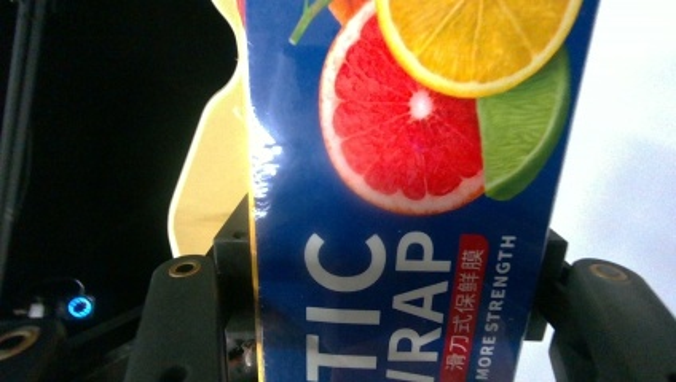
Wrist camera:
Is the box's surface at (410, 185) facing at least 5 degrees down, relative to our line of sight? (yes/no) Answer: Yes.
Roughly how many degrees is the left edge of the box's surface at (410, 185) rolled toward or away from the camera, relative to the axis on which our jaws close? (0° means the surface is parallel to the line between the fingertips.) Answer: 2 degrees away from the camera.
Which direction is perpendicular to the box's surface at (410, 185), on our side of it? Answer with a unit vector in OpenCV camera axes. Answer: (-0.02, 0.30, -0.95)
